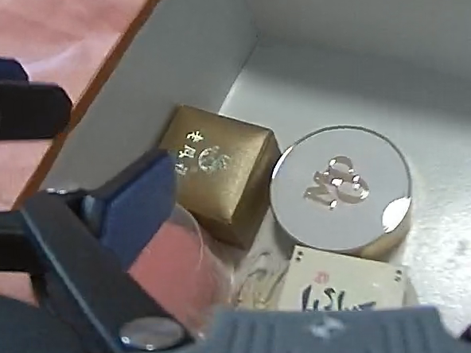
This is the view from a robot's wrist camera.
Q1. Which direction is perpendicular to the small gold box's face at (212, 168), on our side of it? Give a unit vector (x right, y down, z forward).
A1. (-0.18, -0.42, -0.89)

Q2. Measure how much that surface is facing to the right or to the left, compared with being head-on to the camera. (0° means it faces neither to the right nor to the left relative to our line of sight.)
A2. left by 14°

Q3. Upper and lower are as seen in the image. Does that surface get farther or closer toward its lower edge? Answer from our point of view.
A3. closer

